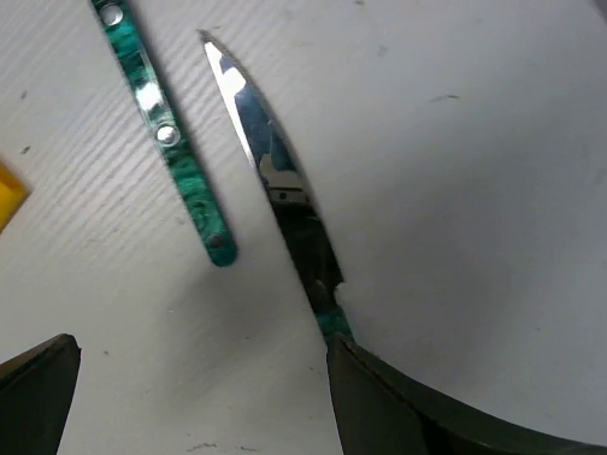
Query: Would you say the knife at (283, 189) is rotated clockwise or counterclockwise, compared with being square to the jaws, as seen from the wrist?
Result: Counterclockwise.
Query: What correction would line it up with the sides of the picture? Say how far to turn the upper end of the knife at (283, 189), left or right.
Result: Turn it 23 deg right.
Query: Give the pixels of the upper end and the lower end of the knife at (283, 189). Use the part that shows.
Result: (213, 24) and (346, 340)
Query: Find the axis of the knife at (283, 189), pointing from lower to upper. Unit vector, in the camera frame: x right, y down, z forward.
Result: (-0.39, -0.91, -0.16)
